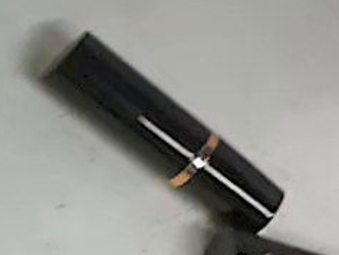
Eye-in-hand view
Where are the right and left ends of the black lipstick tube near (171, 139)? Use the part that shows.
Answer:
(270, 220) and (64, 51)
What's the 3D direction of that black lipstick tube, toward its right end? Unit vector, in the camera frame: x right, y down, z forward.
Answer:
(0.74, 0.65, 0.18)
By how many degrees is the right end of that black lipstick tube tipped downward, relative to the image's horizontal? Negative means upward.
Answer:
39
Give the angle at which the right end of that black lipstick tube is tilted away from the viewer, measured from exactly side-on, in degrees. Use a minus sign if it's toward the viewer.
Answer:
11
